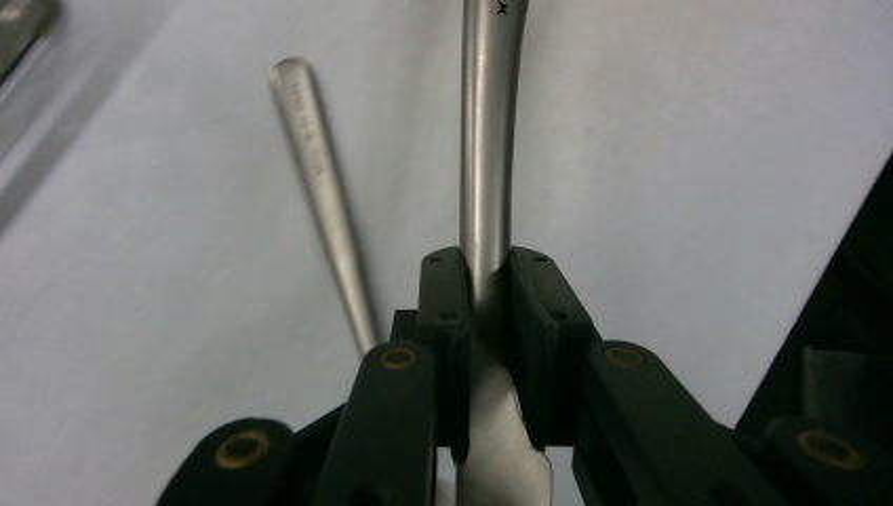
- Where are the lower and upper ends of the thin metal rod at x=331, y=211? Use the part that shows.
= x=372, y=349 and x=286, y=59
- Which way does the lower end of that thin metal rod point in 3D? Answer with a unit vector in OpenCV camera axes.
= x=0.30, y=0.95, z=-0.06
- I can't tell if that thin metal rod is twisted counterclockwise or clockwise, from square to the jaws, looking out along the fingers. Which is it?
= CCW
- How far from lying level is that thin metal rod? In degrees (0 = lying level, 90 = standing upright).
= 0 degrees
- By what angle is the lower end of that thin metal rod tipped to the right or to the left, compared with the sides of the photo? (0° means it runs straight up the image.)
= Right by 17 degrees
